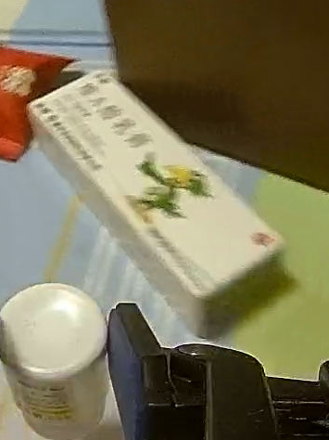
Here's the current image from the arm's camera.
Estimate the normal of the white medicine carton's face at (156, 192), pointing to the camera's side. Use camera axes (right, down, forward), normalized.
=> x=-0.09, y=-0.61, z=-0.78
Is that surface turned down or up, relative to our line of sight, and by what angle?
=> 40 degrees up.
